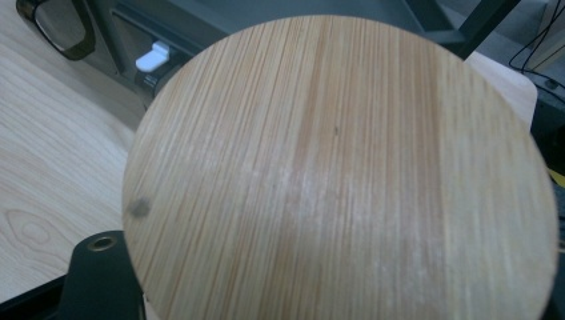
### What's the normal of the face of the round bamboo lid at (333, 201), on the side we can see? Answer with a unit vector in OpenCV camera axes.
[-0.04, -0.34, -0.94]

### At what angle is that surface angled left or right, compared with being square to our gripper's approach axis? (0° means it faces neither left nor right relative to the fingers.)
4° left.

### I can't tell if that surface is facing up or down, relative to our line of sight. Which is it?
Up.

